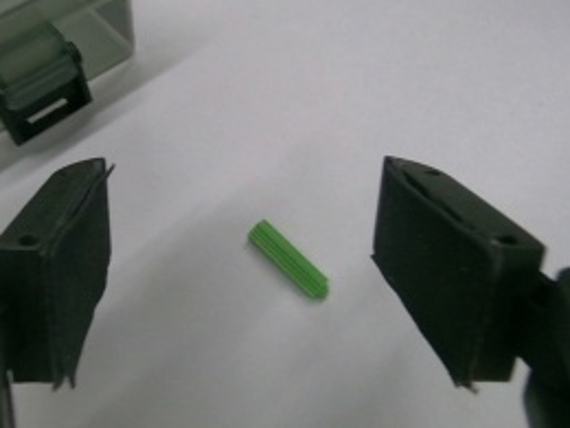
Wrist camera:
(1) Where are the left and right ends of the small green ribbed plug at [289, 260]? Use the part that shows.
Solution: [255, 227] and [326, 294]
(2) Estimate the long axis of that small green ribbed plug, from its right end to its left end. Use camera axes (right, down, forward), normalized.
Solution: (-0.73, -0.67, 0.14)
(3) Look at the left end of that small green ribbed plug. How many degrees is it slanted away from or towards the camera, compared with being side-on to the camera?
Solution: 4 degrees away
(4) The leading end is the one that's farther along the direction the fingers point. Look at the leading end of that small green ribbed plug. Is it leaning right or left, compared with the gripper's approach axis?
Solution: Left
